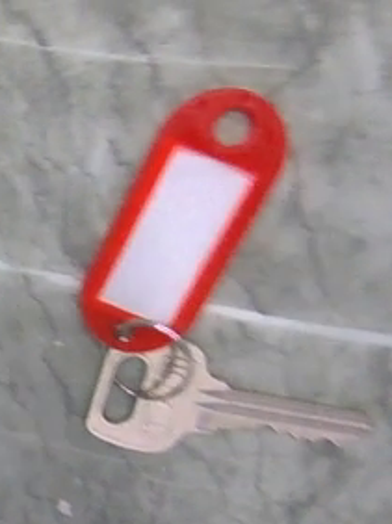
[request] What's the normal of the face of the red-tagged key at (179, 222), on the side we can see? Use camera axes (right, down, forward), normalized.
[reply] (0.17, 0.15, -0.97)
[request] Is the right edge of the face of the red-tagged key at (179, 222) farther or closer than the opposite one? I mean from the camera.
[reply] farther
